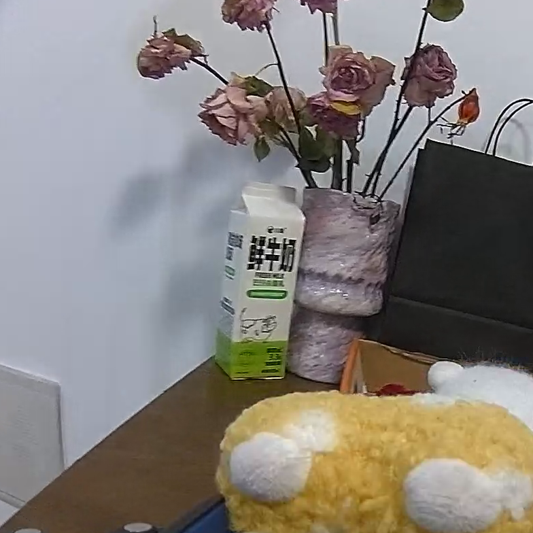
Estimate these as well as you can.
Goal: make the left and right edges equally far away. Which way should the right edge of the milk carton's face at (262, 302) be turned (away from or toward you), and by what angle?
turn it toward me by 20°

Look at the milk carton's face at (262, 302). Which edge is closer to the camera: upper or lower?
the upper edge

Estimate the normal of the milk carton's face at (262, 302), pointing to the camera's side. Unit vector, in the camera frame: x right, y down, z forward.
x=0.35, y=0.16, z=-0.92

